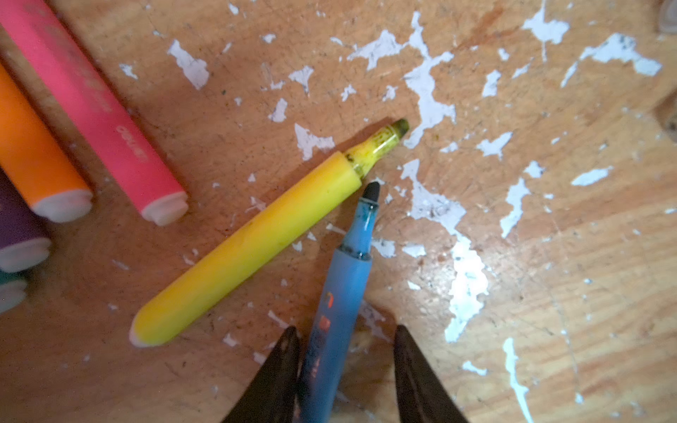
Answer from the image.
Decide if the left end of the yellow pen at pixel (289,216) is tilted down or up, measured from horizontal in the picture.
down

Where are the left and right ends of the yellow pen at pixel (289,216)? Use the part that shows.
(131,343) and (407,121)

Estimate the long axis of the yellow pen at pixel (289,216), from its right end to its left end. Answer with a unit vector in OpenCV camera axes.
(-0.80, 0.60, 0.07)

